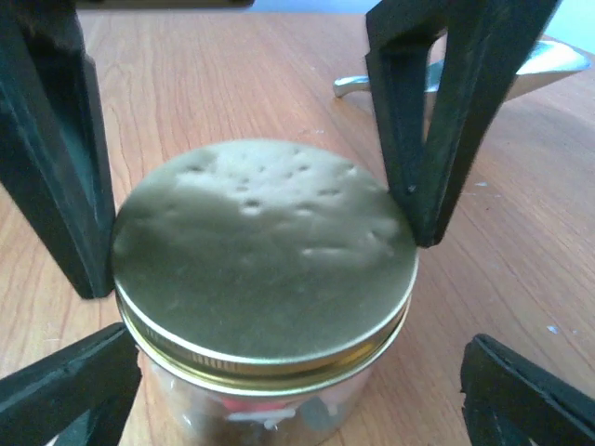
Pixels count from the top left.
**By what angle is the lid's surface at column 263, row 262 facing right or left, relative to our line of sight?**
0°

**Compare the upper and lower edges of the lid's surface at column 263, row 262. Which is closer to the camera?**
Lower

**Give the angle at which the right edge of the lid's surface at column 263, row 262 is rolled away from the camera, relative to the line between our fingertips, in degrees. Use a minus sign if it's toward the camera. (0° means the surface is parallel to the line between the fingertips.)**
4

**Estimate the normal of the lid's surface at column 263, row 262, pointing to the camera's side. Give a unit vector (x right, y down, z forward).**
[0.06, -0.73, -0.68]

